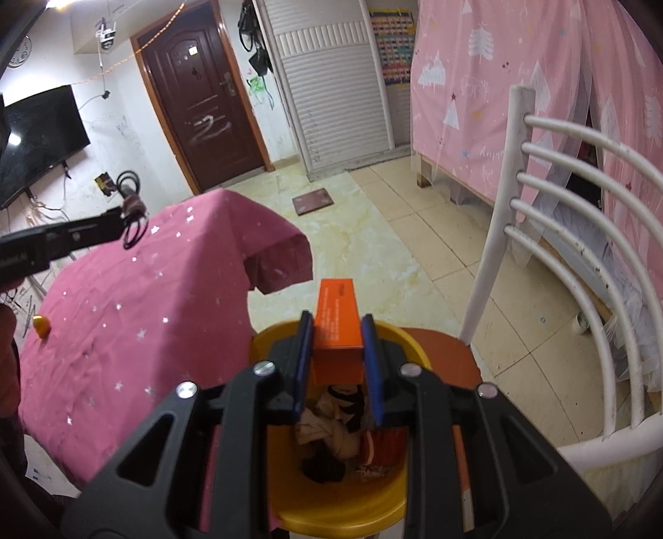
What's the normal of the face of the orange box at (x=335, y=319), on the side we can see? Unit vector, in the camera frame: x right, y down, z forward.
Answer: x=-0.01, y=-0.91, z=-0.41
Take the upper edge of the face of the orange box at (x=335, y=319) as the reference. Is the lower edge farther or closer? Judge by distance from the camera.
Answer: closer
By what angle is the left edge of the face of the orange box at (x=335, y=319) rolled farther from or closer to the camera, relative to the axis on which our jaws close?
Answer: farther by 1°
